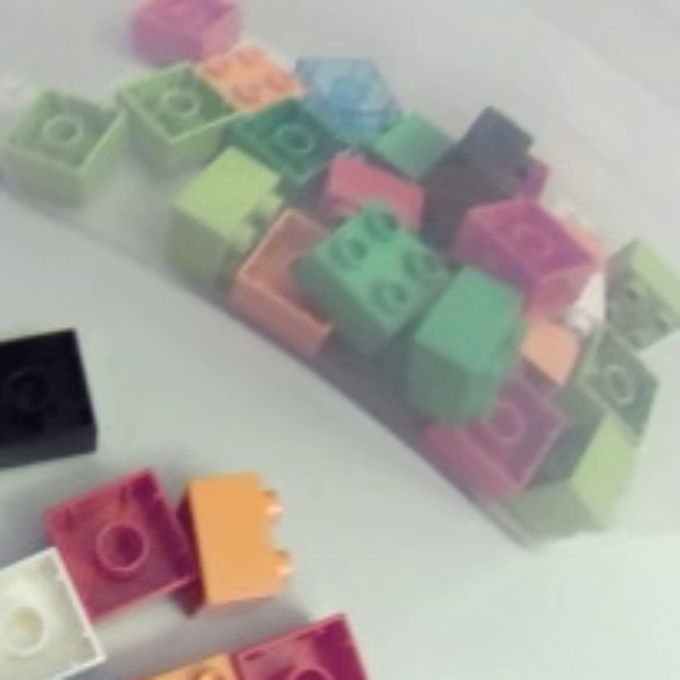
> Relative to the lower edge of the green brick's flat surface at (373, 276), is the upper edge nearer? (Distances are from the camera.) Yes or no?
yes
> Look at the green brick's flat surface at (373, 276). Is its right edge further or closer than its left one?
closer
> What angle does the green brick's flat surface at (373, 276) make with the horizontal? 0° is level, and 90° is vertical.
84 degrees
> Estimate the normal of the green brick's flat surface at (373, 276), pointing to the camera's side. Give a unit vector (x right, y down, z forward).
x=-0.51, y=0.72, z=-0.47
